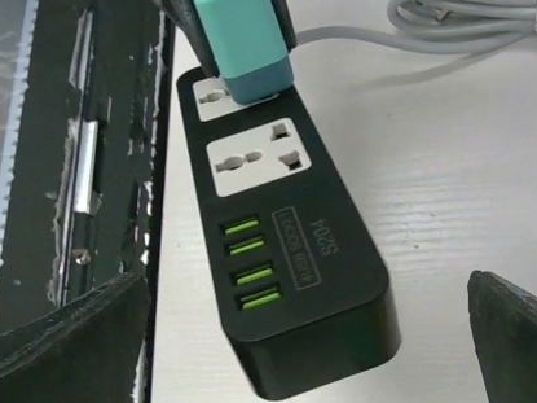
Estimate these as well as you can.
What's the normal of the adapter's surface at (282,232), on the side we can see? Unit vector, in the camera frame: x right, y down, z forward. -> (-0.26, -0.70, -0.66)
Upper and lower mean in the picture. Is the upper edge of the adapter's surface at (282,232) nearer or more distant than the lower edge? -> More distant
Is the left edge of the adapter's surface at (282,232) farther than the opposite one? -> Yes
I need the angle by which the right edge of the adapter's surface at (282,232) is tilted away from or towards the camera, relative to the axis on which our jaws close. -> Towards the camera by 12 deg
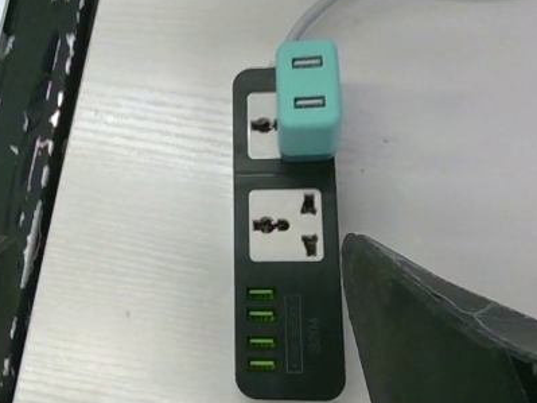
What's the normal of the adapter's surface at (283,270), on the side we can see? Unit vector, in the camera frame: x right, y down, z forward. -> (0.01, -0.20, -0.98)
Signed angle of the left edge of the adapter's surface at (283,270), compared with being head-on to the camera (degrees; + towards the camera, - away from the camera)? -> 2
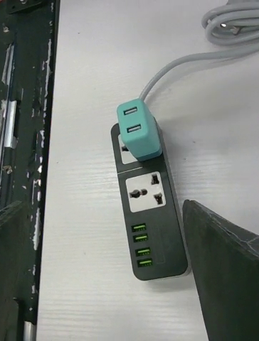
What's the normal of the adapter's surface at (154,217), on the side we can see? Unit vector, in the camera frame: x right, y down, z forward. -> (-0.27, -0.31, -0.91)
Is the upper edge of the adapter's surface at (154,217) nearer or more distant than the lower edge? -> More distant
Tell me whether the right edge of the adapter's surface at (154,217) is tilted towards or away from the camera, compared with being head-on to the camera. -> Towards the camera
